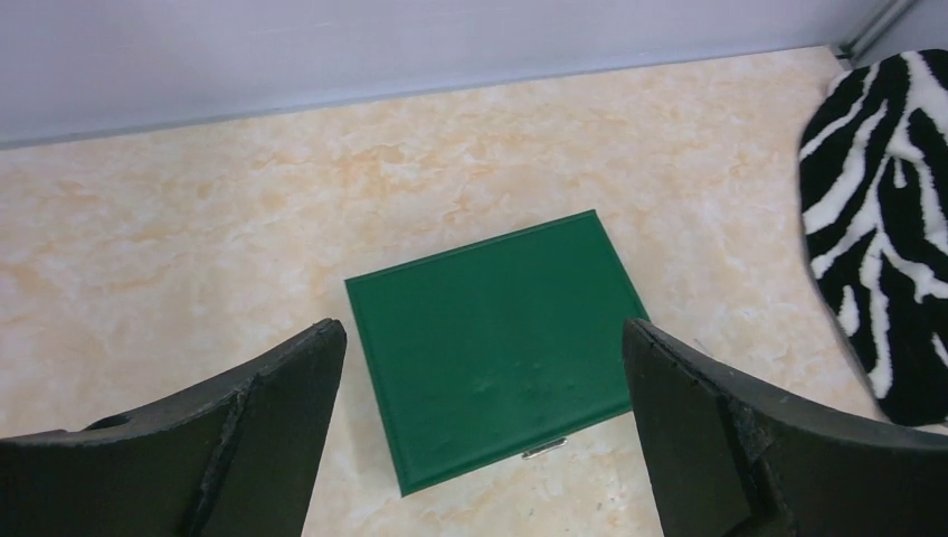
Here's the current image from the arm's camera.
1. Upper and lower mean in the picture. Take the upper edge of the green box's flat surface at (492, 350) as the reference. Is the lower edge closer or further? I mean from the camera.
closer
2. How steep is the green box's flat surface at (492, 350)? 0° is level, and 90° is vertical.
1 degree
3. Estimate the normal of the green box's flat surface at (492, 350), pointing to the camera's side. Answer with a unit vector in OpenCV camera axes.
(0.06, -0.41, -0.91)
